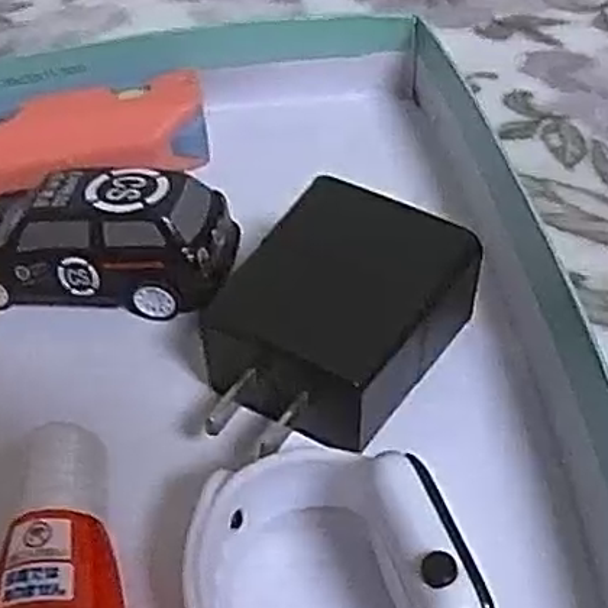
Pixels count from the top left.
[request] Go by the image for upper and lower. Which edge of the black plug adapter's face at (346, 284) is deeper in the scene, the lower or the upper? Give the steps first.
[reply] Normal (right, down, forward): x=-0.01, y=-0.63, z=-0.78
Result: upper
